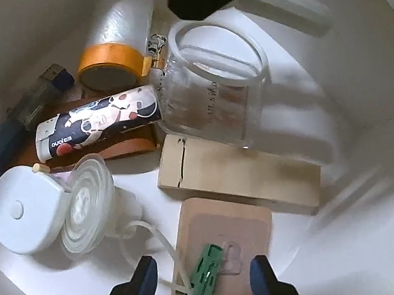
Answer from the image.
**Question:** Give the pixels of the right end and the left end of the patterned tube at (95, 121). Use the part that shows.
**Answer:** (158, 100) and (34, 148)

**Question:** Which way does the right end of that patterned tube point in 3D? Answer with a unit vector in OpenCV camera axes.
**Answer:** x=0.93, y=-0.30, z=0.19

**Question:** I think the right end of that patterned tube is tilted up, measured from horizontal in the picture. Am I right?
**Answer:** Yes

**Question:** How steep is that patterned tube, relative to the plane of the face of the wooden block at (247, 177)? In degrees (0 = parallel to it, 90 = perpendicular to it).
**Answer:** 8 degrees

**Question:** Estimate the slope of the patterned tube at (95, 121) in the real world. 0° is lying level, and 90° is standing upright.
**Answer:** 7 degrees

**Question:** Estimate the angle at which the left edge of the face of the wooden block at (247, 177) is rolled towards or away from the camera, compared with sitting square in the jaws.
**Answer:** 16 degrees towards

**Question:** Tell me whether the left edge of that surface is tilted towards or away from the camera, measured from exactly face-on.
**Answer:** Towards

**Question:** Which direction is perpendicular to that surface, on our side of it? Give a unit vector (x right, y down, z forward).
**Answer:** x=0.27, y=-0.21, z=-0.94

